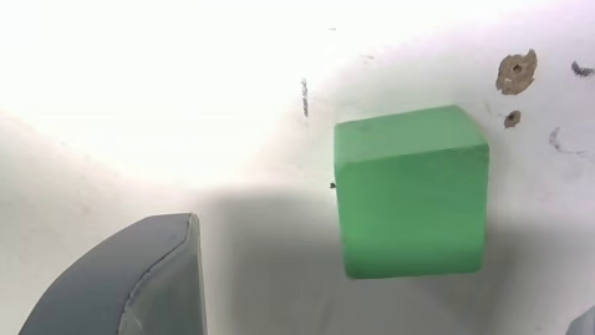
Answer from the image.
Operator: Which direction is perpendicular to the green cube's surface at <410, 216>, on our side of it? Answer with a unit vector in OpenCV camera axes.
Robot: [-0.06, 0.31, -0.95]
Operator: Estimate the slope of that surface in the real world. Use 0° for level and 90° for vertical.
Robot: 3 degrees
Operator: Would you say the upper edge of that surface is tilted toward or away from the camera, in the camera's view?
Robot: toward the camera
